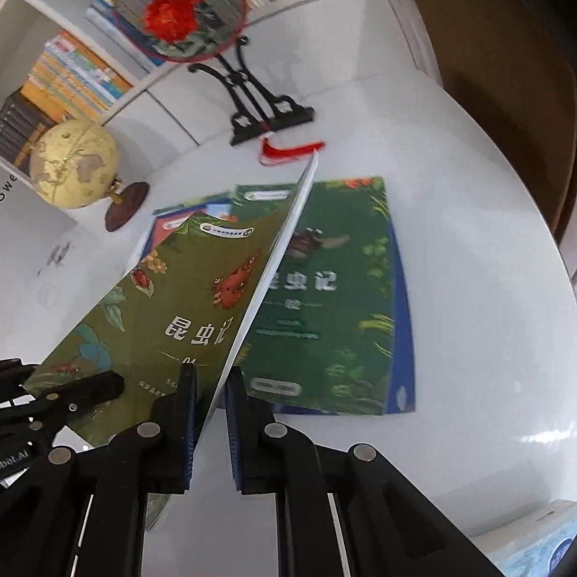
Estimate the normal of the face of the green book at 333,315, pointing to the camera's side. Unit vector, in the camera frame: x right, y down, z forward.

[-0.30, -0.48, -0.83]

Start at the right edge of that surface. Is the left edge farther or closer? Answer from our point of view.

farther

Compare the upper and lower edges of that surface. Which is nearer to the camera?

lower

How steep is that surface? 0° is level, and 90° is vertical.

5 degrees

